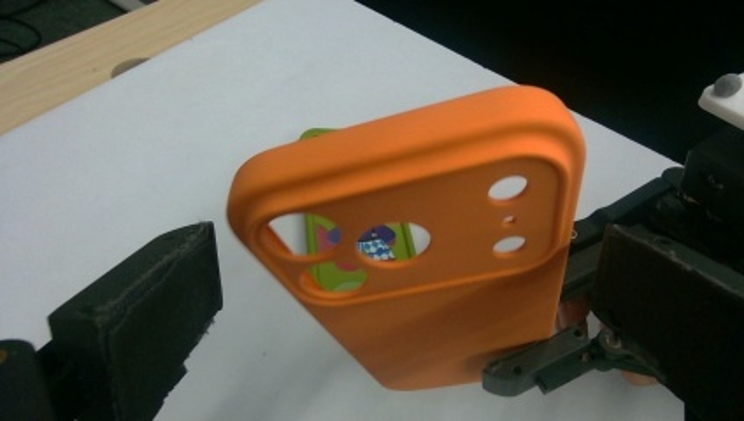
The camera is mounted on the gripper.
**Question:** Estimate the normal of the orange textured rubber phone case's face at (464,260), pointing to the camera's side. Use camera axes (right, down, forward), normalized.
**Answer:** (0.03, 0.72, -0.69)

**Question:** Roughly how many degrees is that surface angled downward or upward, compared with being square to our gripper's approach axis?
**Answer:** Downward by 29°

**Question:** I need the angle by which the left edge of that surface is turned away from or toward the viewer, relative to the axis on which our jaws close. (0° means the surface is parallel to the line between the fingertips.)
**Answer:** Toward the viewer by 2°

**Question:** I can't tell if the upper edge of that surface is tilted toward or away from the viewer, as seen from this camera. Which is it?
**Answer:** Toward the viewer

